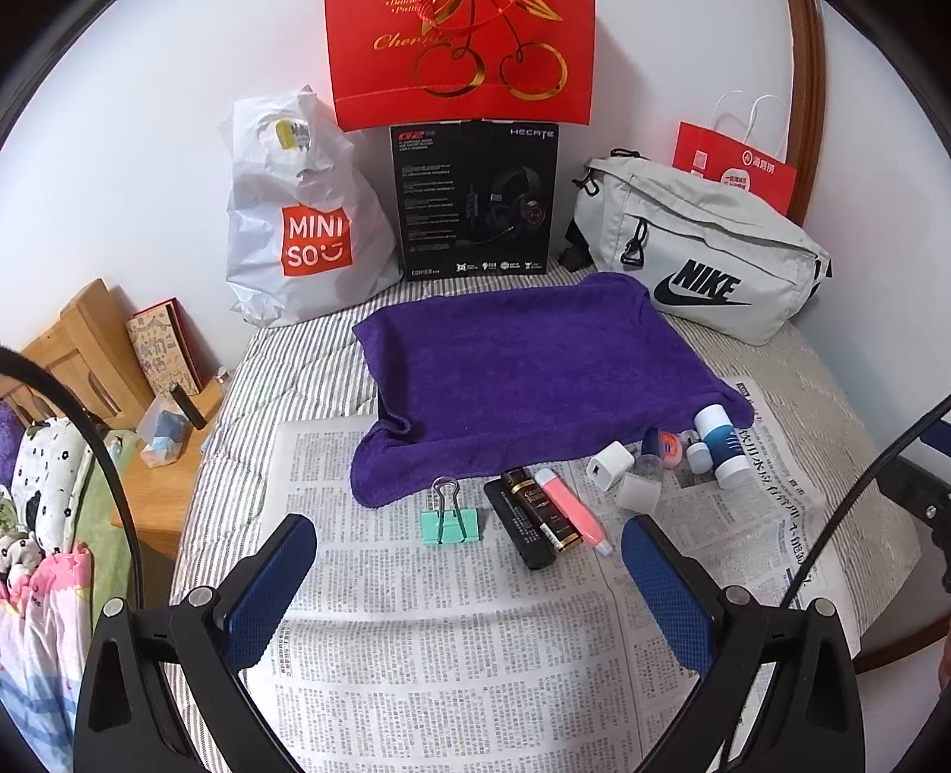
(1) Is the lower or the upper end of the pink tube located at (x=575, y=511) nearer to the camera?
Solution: lower
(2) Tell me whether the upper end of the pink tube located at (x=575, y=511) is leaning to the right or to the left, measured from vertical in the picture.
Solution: left
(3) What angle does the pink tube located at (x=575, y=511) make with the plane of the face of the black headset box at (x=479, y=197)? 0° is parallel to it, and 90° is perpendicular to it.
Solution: 65°
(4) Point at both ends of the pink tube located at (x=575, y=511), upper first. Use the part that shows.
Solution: (x=539, y=468) and (x=610, y=554)
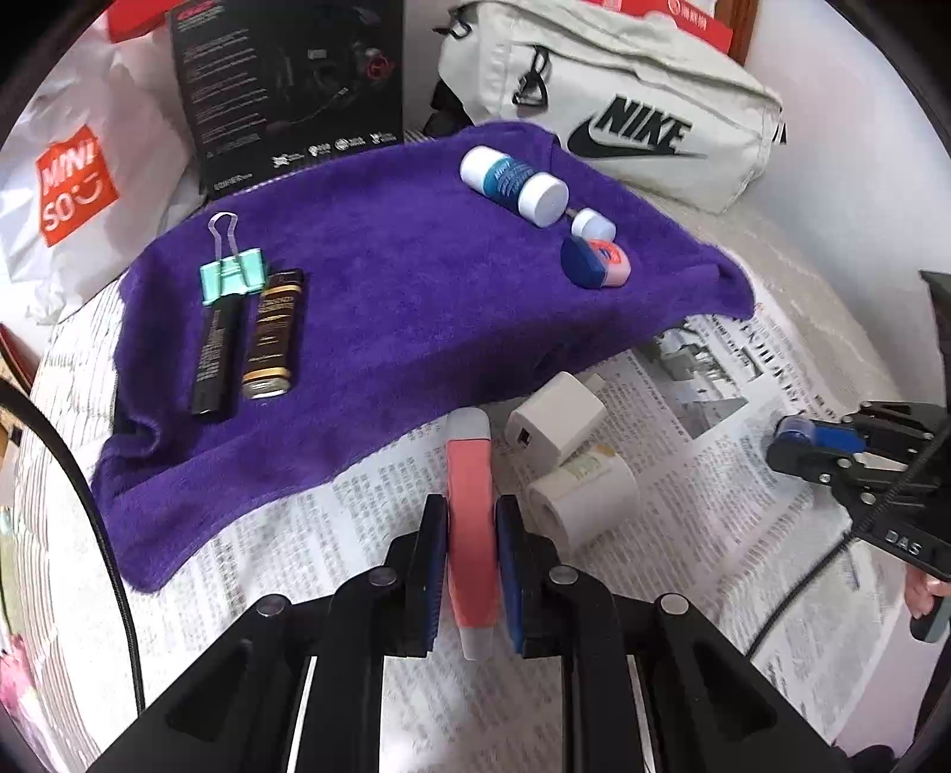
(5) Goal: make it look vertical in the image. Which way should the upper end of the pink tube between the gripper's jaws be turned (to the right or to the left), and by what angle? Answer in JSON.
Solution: {"turn": "right", "degrees": 2}
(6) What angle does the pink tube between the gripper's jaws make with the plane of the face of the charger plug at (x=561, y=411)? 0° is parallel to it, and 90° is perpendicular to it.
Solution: 4°
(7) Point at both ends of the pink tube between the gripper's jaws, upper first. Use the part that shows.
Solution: (x=468, y=408) and (x=475, y=660)
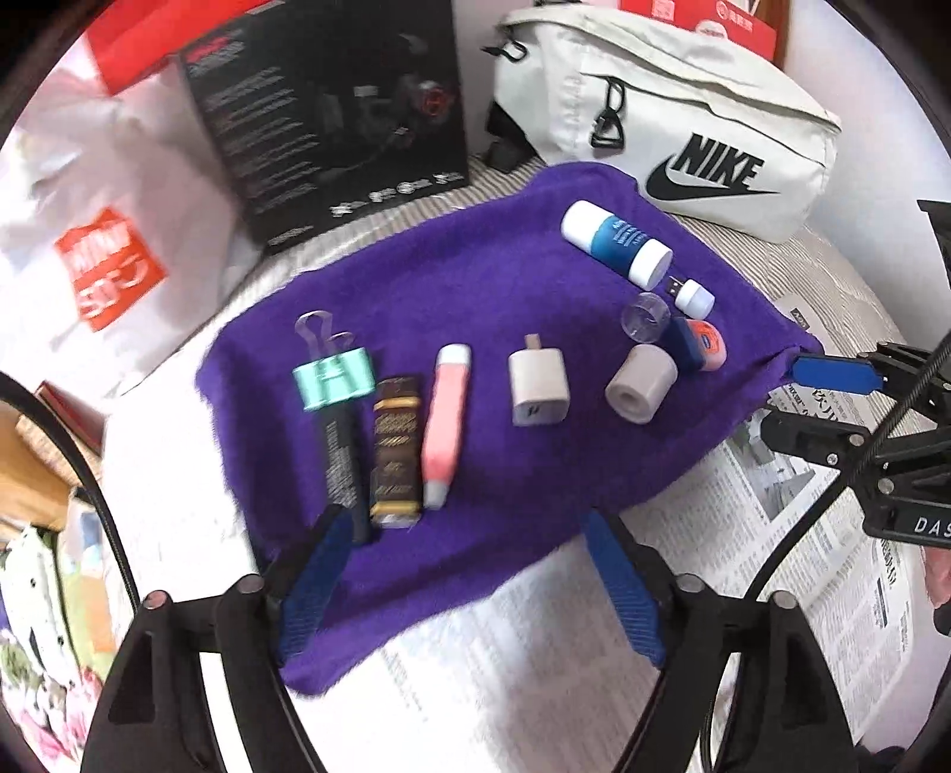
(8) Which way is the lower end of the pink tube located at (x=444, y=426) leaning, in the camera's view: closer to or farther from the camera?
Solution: closer
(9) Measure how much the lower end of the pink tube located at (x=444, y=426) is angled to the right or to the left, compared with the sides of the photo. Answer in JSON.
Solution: {"direction": "left", "degrees": 9}
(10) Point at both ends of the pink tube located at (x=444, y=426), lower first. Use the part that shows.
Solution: (x=431, y=510) and (x=458, y=343)
